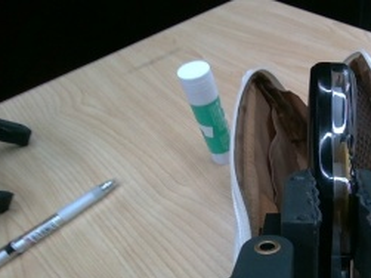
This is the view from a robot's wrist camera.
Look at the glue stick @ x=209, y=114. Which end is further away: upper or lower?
The lower end
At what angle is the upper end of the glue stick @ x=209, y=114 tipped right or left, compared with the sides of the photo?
Left by 19°
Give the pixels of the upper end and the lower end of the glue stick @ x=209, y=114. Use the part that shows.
x=191, y=62 and x=227, y=163
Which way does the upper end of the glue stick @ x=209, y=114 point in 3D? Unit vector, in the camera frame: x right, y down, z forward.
x=-0.31, y=-0.74, z=-0.60
